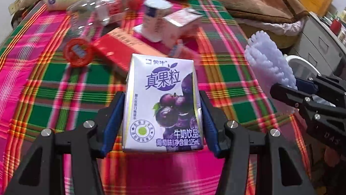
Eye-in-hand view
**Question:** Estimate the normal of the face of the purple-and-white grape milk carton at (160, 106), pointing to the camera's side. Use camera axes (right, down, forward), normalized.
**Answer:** (0.26, -0.39, -0.88)

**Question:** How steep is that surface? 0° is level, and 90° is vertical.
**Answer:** 8°

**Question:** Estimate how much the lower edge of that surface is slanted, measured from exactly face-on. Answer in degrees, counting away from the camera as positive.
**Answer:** -20

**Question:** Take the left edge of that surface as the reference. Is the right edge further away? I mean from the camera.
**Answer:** yes

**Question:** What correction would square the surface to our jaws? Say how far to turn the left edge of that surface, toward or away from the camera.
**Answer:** turn it away from the camera by 10°

